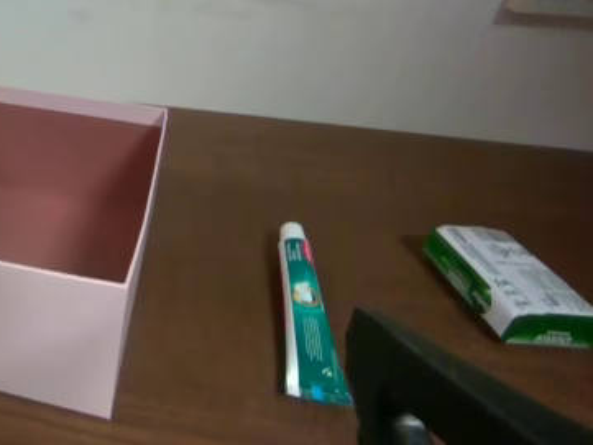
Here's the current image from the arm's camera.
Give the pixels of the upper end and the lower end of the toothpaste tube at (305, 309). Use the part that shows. (289, 223) and (321, 404)
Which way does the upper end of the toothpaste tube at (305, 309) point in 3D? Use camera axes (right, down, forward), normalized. x=-0.10, y=-0.66, z=0.75
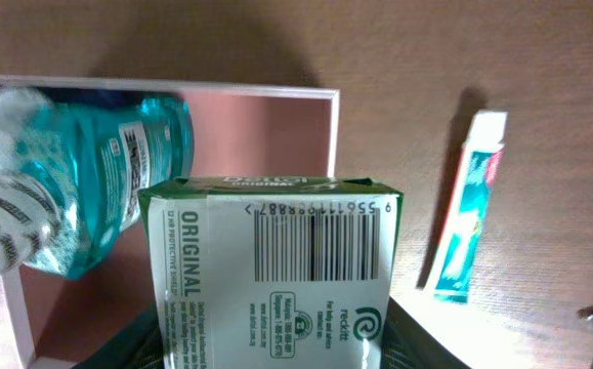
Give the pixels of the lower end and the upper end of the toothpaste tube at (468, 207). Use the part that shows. (444, 300) and (492, 111)
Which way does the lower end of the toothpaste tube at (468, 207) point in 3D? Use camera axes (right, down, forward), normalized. x=-0.05, y=0.94, z=0.35
